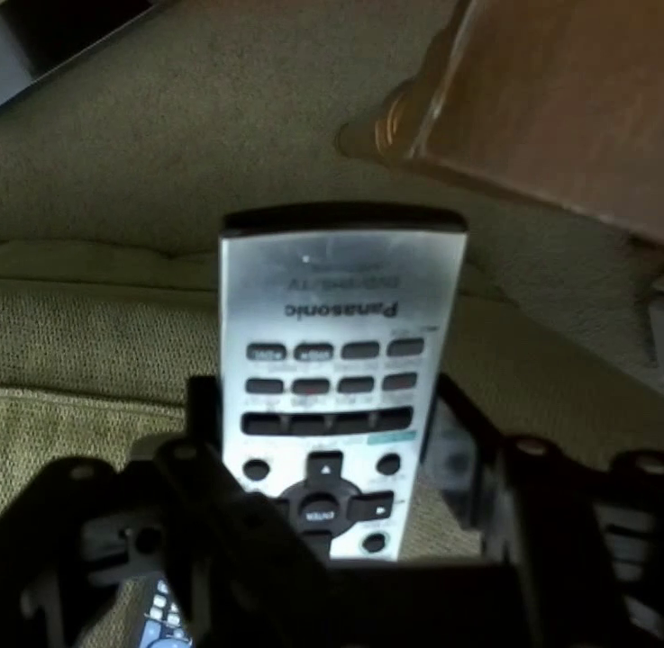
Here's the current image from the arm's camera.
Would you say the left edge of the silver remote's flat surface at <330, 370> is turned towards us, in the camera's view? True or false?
true
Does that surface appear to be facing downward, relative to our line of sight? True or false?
true
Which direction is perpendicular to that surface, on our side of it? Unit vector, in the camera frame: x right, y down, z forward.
[0.25, 0.39, -0.89]
